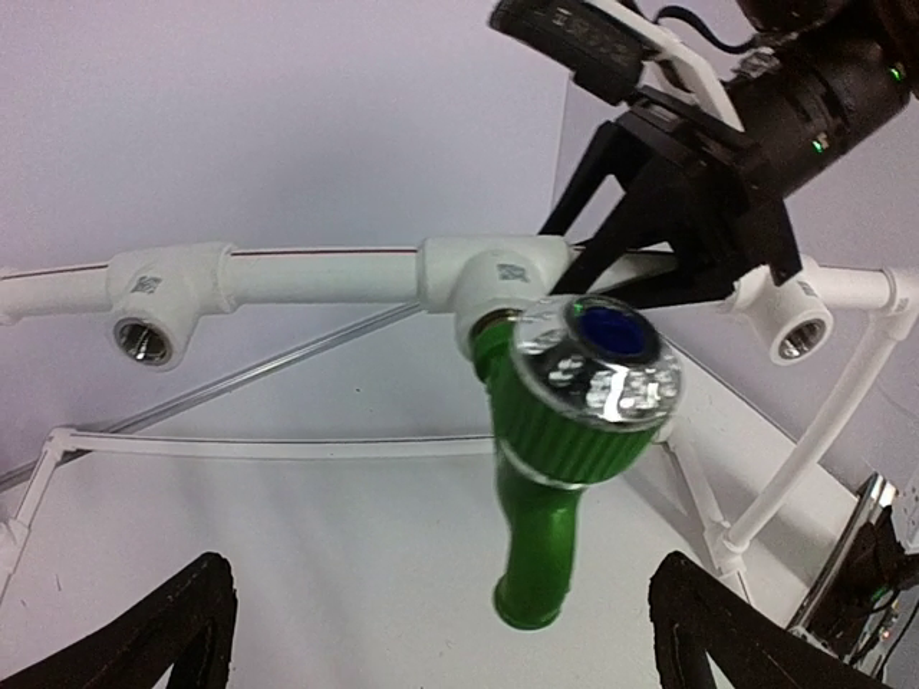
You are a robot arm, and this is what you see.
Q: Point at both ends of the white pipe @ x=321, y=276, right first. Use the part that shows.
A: x=417, y=277 and x=224, y=277
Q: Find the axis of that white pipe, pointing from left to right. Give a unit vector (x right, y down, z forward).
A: (0.99, 0.01, 0.13)
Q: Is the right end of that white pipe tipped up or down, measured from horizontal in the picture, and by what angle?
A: 0 degrees
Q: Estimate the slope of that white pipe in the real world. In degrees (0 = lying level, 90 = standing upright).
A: 3 degrees
